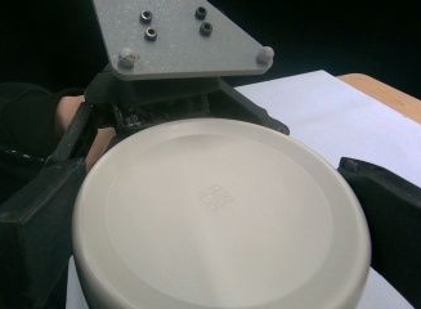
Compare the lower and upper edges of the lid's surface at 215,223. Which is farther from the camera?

the upper edge

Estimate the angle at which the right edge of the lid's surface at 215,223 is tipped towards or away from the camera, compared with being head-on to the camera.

6 deg away from the camera

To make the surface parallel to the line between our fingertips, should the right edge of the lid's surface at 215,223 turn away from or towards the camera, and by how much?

0 deg

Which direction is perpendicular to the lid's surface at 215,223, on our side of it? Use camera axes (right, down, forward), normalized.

(0.08, -0.70, -0.71)

